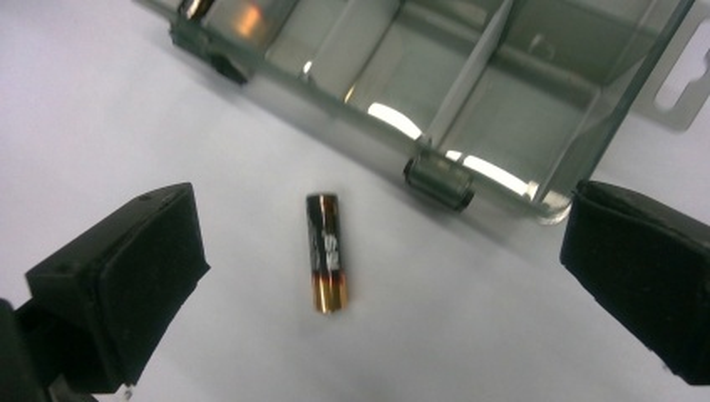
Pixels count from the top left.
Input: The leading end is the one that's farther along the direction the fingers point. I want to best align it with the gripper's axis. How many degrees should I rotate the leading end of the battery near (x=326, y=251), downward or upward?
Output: Turn it downward by 67°
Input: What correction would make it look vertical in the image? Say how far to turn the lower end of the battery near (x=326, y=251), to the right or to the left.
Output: Turn it to the left by 4°
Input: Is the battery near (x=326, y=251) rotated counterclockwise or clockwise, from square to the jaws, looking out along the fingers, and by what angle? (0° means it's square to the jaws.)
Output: Counterclockwise by 6°
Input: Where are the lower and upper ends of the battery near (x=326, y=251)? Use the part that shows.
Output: (x=330, y=312) and (x=321, y=193)
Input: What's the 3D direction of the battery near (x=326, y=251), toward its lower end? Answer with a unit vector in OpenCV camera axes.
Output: x=0.08, y=0.99, z=-0.09
